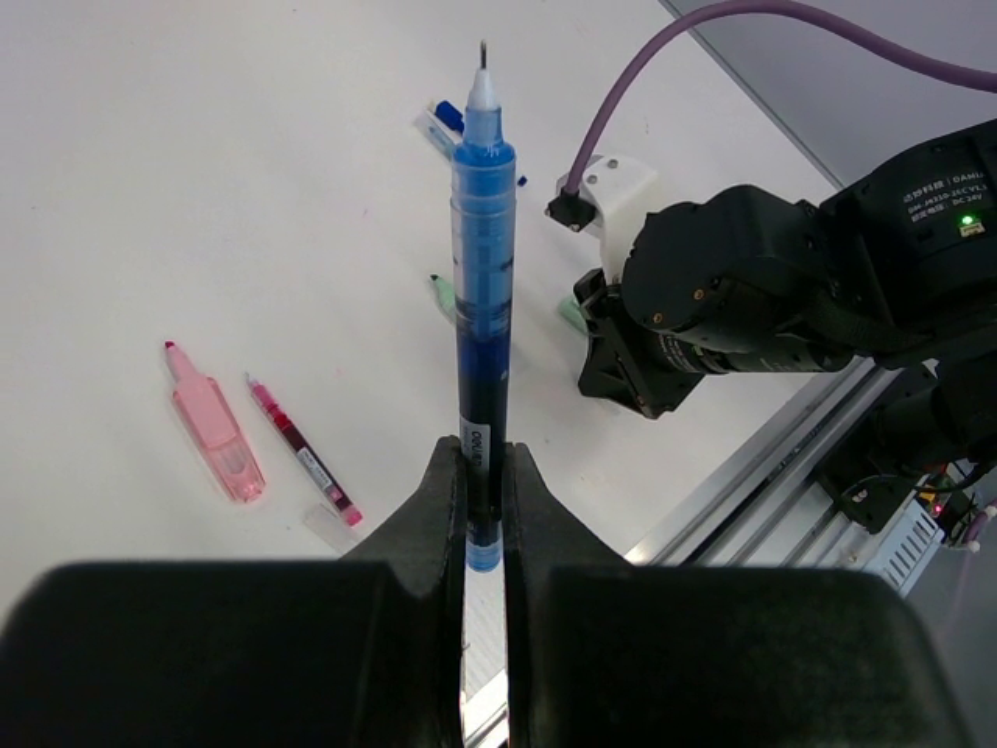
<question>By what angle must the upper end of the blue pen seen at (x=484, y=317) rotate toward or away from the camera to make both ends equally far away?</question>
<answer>turn it 44 degrees away from the camera</answer>
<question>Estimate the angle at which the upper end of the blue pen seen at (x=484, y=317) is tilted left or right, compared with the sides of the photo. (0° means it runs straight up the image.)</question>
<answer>1 degree left</answer>
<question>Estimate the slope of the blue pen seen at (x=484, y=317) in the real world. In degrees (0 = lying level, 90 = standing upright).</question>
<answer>62 degrees</answer>
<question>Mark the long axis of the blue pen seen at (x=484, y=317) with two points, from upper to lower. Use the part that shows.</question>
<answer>(x=481, y=42) and (x=486, y=571)</answer>
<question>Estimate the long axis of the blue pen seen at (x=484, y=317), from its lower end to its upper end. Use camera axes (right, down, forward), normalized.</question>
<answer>x=0.01, y=-0.75, z=-0.67</answer>
